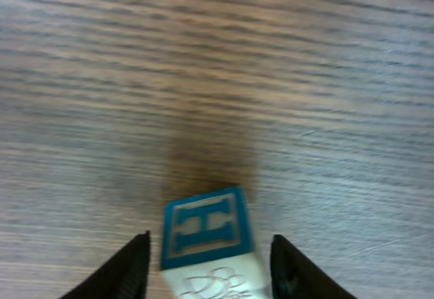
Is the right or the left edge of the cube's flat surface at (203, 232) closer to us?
Right
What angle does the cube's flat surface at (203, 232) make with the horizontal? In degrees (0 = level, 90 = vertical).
83°
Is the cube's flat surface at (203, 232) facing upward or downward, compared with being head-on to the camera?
Up
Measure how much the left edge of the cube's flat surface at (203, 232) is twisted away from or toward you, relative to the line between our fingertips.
Away by 15°
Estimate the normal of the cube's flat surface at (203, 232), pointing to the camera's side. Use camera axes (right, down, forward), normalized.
x=-0.25, y=-0.75, z=-0.61
